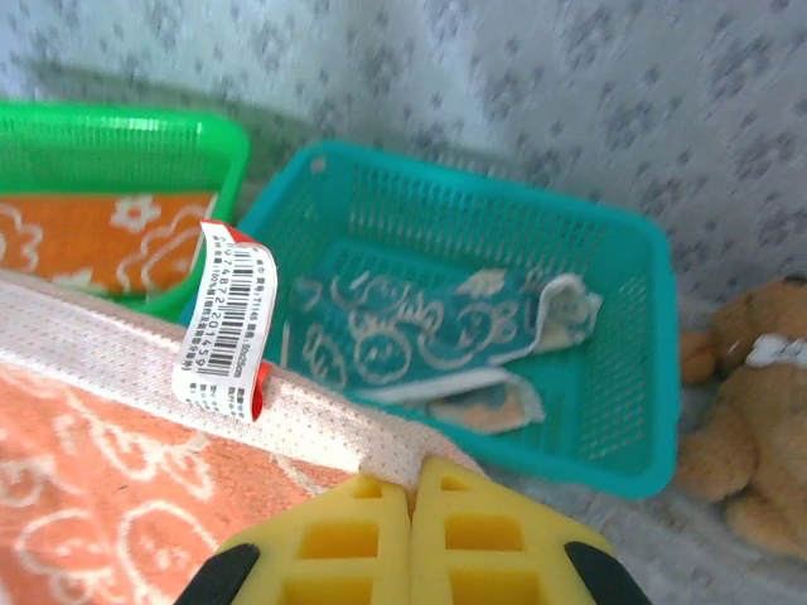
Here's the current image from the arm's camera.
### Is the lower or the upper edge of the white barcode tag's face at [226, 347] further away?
The upper edge.

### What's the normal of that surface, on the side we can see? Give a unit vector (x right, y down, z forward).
(0.14, -0.48, -0.86)

